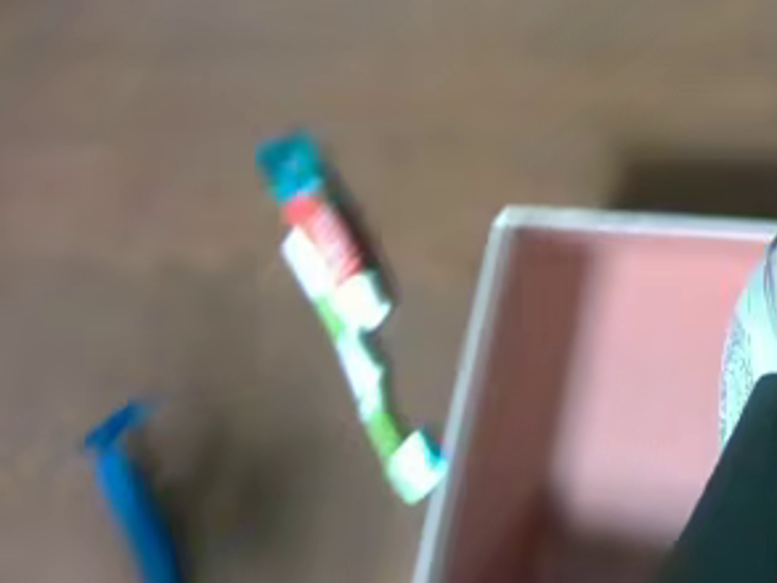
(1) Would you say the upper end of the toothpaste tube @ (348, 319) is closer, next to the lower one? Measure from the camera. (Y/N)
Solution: N
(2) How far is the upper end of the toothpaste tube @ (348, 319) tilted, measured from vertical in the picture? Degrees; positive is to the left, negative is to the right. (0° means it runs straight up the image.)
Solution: 19
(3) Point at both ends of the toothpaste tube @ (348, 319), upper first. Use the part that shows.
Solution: (285, 137) and (412, 503)
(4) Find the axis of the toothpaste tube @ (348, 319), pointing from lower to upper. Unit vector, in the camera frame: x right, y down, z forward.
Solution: (-0.32, -0.89, 0.33)
